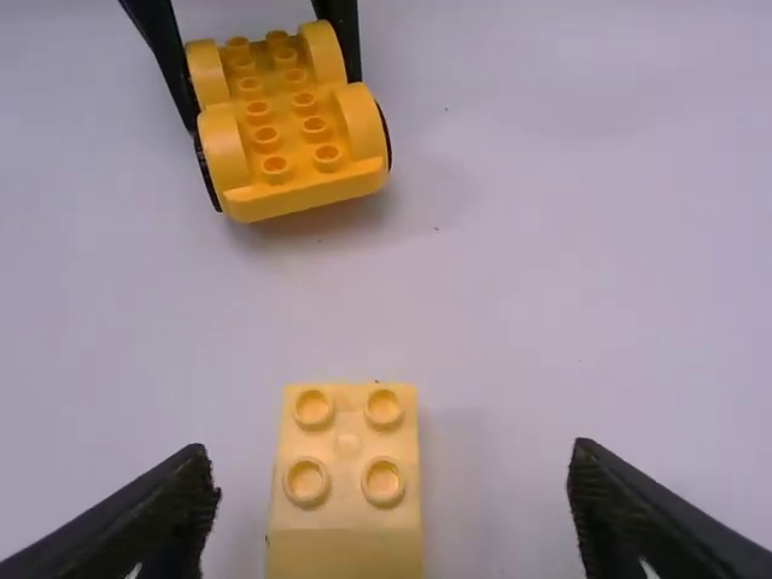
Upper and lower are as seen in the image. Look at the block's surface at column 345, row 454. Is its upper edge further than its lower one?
yep
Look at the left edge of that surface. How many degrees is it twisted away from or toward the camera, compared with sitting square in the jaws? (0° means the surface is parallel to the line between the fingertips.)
0 deg
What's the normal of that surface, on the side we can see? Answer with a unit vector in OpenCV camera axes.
(-0.02, -0.62, -0.78)
